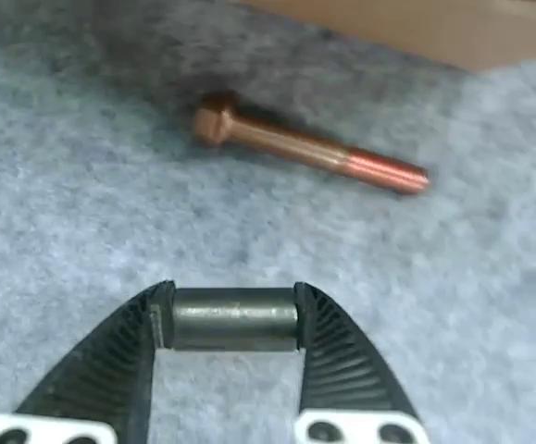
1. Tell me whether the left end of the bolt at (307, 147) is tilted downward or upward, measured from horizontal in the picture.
Up.
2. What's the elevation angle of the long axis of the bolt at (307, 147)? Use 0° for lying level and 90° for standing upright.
4°.
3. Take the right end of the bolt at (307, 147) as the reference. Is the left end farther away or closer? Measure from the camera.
Closer.
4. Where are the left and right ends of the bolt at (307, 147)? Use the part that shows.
(195, 110) and (427, 187)
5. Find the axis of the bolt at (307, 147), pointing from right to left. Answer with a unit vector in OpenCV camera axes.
[-0.94, -0.30, -0.15]
